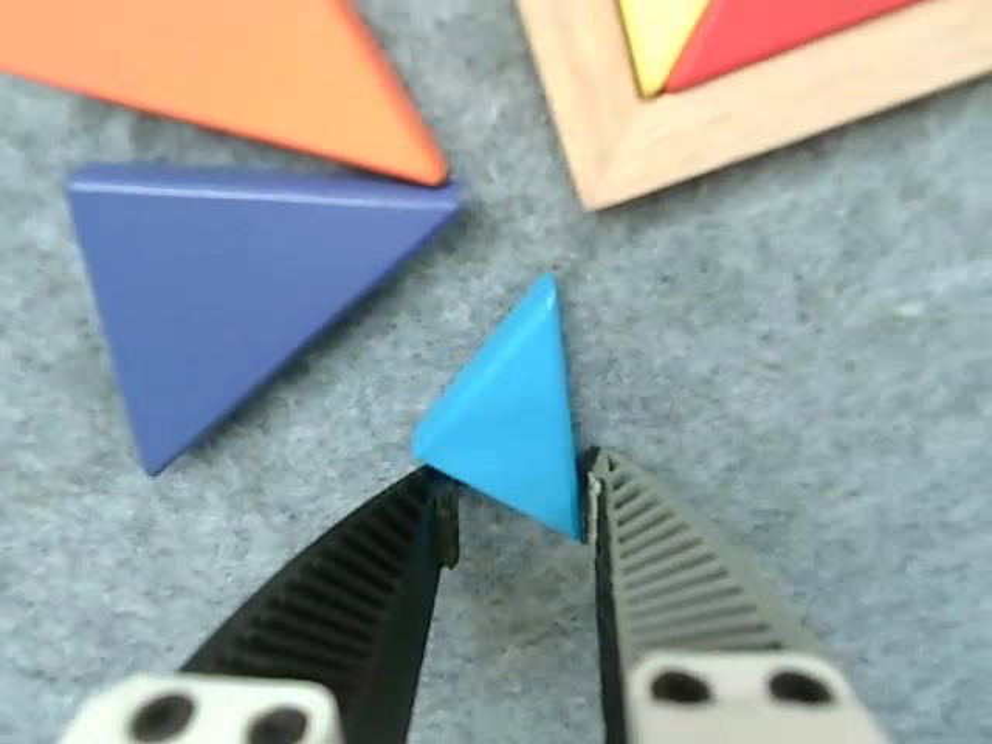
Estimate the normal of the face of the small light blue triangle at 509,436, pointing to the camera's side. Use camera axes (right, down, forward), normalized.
x=0.02, y=0.55, z=-0.84
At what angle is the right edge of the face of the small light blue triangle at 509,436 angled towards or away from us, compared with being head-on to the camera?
Away by 2°
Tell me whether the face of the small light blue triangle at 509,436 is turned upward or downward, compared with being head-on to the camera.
Down
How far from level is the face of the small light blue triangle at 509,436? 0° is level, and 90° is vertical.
1°
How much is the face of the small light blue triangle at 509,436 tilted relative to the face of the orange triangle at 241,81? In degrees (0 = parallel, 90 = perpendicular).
2°
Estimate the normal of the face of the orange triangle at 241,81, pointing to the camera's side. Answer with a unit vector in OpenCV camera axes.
x=0.01, y=0.53, z=-0.85
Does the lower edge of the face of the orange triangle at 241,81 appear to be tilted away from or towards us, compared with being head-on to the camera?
Away
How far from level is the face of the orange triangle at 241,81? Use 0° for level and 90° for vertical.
1°
